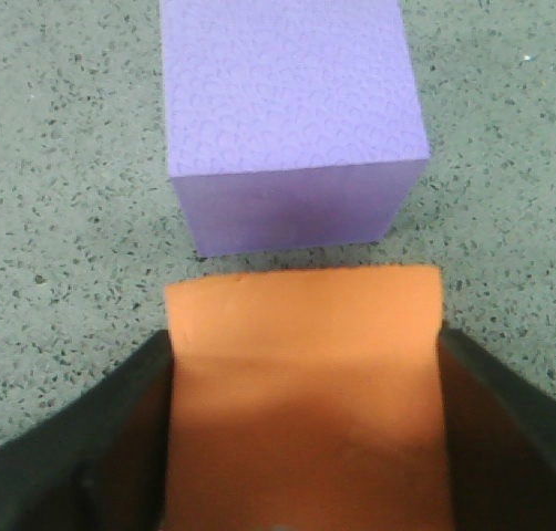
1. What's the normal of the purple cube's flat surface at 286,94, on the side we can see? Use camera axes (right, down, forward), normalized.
[0.01, -0.28, -0.96]
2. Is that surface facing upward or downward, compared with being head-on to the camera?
up
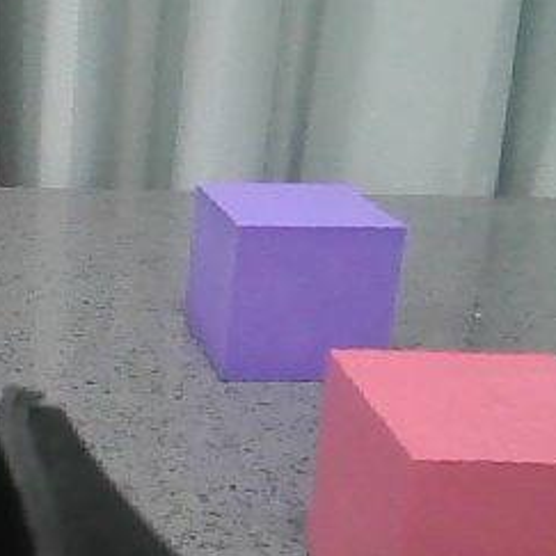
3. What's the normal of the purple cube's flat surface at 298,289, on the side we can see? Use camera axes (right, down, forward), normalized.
[0.28, 0.33, -0.90]
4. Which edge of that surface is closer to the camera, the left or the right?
left
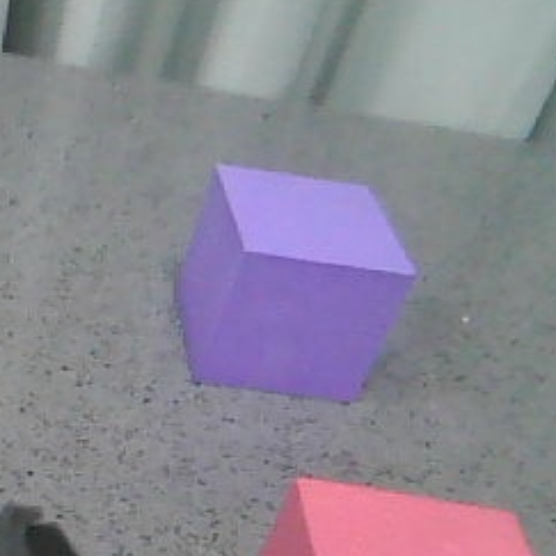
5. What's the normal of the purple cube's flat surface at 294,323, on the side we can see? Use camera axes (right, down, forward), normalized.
[0.19, 0.57, -0.80]
